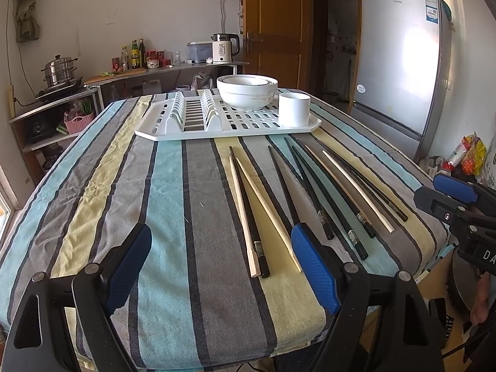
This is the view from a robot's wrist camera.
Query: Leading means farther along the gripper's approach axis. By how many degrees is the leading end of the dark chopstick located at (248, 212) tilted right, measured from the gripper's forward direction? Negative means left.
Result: -5
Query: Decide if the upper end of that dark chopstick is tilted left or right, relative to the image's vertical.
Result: left
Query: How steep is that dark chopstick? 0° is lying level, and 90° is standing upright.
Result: 2°
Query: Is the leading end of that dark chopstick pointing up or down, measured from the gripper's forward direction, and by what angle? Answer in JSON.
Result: {"direction": "up", "degrees": 17}
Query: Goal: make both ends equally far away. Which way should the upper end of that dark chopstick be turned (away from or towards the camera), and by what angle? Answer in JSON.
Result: {"turn": "towards", "degrees": 51}
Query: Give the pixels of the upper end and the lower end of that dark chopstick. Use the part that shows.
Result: (230, 146) and (266, 277)
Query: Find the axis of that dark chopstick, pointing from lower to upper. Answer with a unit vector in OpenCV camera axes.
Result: (-0.19, -0.60, 0.78)
